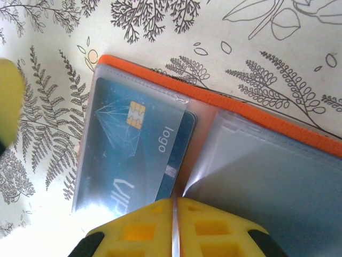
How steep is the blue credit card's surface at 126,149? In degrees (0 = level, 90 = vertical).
2°
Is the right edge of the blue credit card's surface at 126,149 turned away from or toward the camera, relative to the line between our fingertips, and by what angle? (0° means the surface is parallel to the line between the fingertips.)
toward by 29°
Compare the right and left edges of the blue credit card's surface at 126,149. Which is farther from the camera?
left
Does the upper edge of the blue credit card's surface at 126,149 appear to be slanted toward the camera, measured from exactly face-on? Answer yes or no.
yes
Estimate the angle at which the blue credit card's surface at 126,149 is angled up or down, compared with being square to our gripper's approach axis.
up by 14°
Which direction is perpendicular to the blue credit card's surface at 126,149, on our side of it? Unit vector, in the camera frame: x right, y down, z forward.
[-0.50, 0.17, -0.85]
